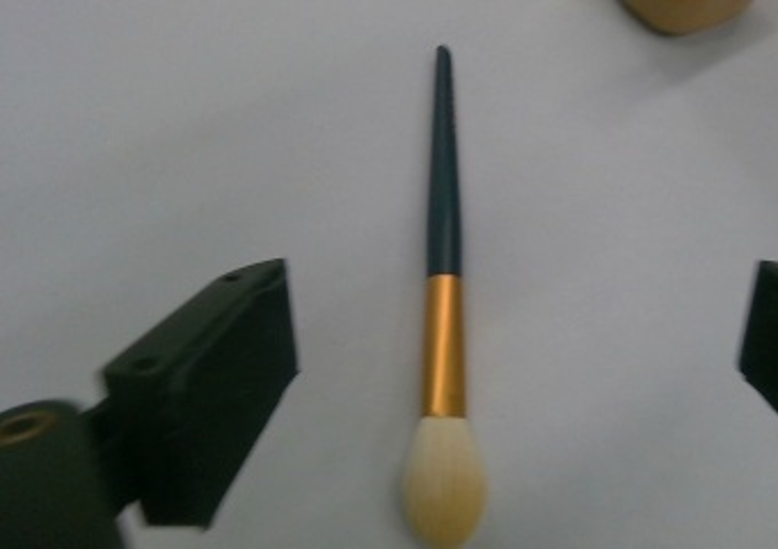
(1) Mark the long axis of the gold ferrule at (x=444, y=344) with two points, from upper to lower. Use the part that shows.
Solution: (x=446, y=275) and (x=442, y=415)
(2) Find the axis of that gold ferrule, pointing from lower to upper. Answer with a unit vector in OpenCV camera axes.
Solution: [0.06, -0.93, 0.35]
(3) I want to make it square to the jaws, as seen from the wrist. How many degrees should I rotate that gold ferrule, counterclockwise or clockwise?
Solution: turn it 1° counterclockwise
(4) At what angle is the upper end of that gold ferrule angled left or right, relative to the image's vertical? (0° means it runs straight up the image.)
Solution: 1° right
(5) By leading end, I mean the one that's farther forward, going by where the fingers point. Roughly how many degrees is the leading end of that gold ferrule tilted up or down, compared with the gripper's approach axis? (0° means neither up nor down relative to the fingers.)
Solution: 51° up
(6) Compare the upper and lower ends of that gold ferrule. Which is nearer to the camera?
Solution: lower
